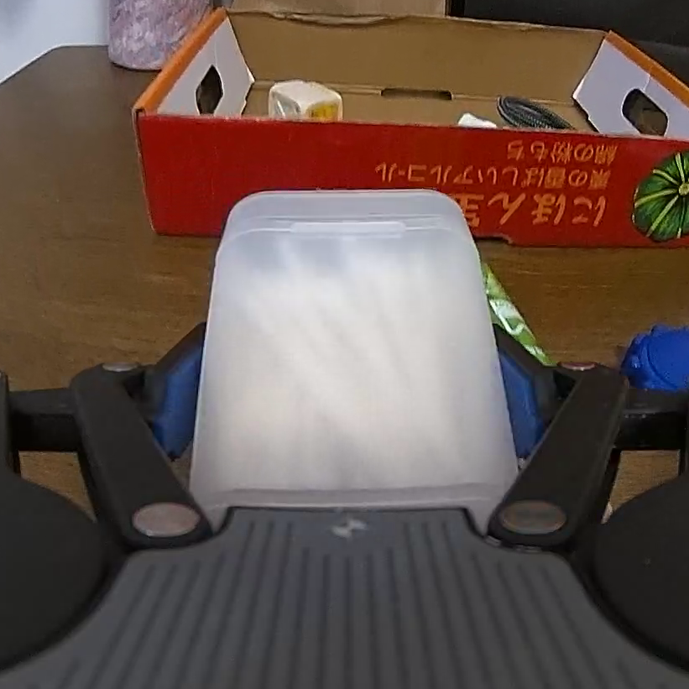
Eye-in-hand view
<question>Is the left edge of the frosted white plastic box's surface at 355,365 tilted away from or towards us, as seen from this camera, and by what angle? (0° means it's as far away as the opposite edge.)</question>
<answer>3° towards</answer>
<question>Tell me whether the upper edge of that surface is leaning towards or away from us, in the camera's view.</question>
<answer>away</answer>
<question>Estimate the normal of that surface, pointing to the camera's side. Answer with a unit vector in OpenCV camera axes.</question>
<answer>(0.03, -0.55, -0.84)</answer>
